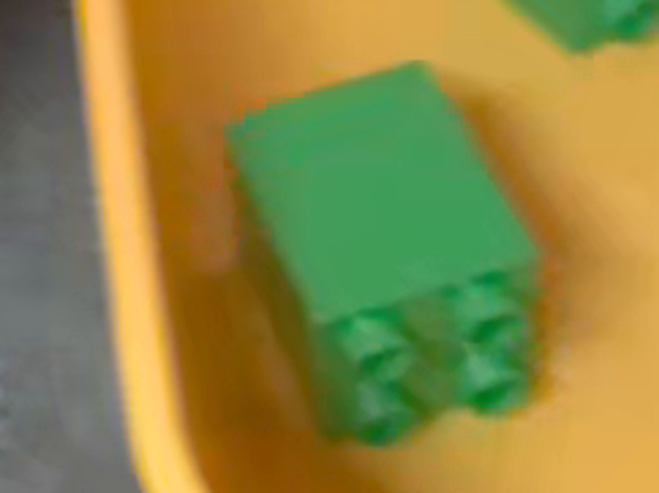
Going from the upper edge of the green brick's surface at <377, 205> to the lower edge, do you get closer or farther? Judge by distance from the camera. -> closer
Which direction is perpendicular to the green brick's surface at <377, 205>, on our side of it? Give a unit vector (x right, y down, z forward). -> [-0.05, -0.60, -0.80]
